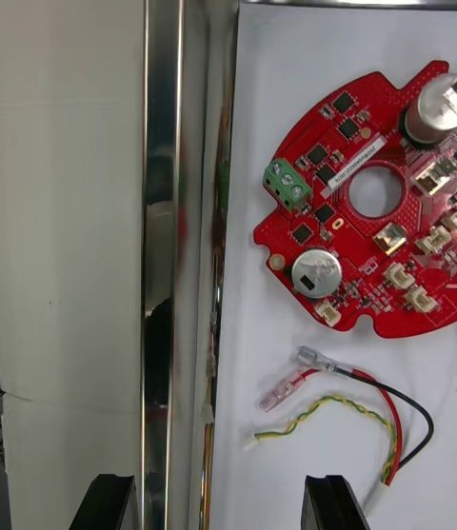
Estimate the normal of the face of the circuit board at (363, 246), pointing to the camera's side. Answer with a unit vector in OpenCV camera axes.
[-0.18, 0.01, -0.98]
